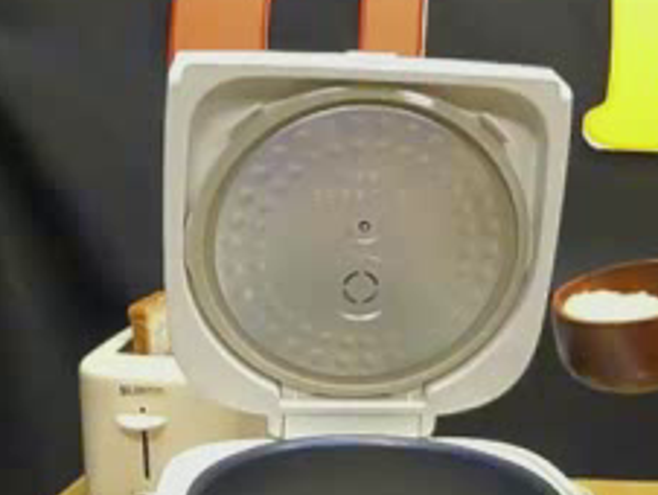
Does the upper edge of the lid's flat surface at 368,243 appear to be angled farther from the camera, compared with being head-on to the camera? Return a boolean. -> False
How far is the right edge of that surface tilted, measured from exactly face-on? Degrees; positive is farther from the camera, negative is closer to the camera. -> 6
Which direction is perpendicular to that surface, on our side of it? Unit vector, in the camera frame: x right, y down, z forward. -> (0.06, 0.25, -0.97)
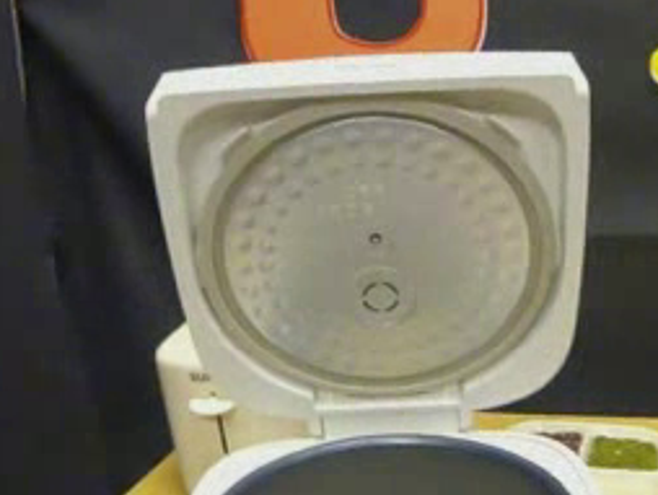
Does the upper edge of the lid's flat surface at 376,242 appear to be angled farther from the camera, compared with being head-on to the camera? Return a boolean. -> False
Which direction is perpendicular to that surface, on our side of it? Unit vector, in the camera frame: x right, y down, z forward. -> (-0.10, 0.38, -0.92)
